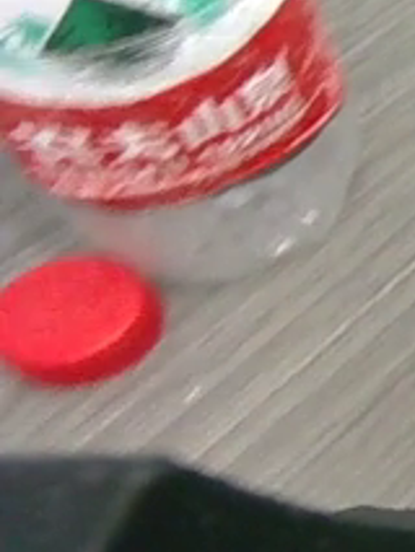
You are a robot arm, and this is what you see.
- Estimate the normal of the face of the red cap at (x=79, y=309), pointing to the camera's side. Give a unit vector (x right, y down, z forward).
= [-0.26, -0.45, -0.85]
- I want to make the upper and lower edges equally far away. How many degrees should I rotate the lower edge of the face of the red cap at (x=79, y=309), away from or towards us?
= Turn it 27 deg away from us
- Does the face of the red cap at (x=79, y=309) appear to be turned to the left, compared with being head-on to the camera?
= Yes
